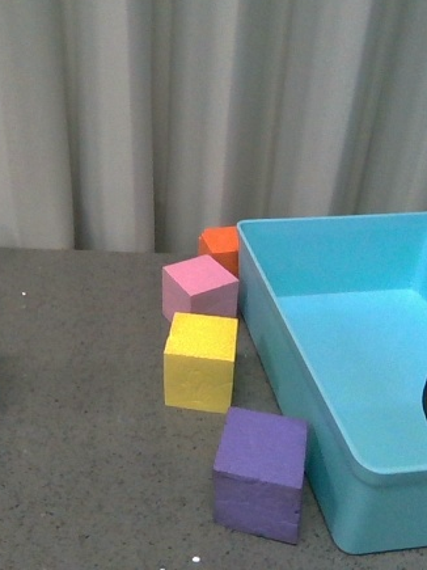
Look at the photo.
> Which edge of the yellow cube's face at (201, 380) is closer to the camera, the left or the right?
the right edge
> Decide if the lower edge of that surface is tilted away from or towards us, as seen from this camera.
away from us
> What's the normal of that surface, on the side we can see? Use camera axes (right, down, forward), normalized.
x=-0.13, y=0.55, z=-0.82
